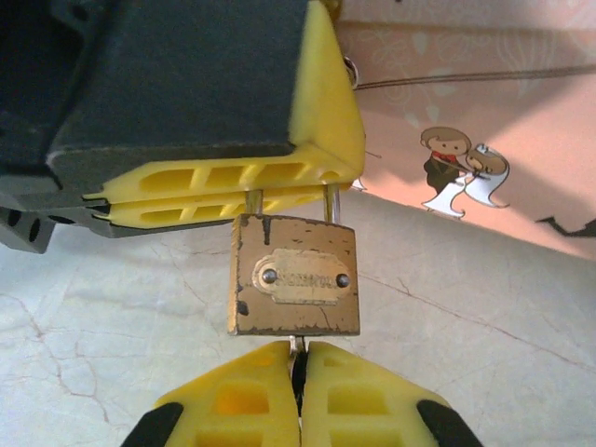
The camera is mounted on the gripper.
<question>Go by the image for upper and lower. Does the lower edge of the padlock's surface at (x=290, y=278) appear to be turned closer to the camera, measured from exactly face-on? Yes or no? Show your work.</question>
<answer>Normal (right, down, forward): (0.34, -0.29, -0.90)
Result: yes</answer>
